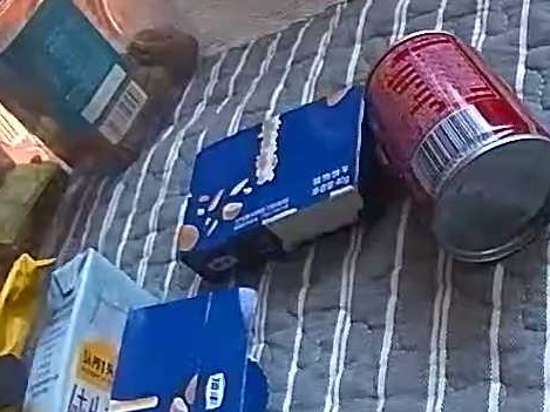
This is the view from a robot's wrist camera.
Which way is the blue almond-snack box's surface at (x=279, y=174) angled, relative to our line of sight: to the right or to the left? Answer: left
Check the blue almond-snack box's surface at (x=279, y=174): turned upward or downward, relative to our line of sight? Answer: up
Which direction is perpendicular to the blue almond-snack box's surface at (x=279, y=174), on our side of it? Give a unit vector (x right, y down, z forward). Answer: (-0.53, -0.55, -0.65)
